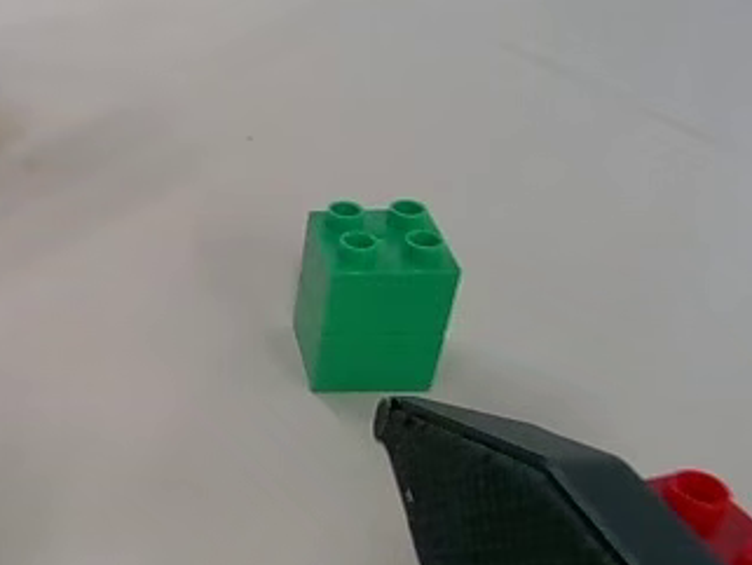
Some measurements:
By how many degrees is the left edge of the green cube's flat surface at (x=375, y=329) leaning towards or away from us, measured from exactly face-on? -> towards us by 14 deg
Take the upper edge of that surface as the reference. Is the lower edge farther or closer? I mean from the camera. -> farther
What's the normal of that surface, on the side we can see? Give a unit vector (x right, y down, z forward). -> x=0.20, y=0.50, z=-0.84
